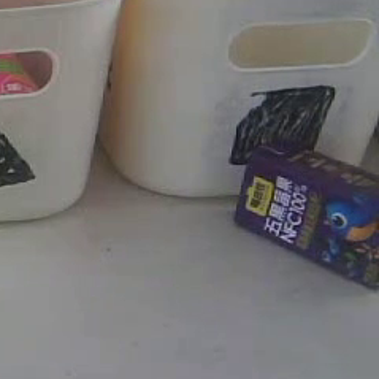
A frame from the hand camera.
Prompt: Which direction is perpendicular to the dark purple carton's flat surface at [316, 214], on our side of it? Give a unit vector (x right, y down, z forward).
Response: x=-0.65, y=0.30, z=-0.70

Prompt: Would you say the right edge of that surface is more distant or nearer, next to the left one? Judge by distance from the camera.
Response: Nearer.

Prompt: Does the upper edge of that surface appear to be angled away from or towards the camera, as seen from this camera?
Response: Towards.

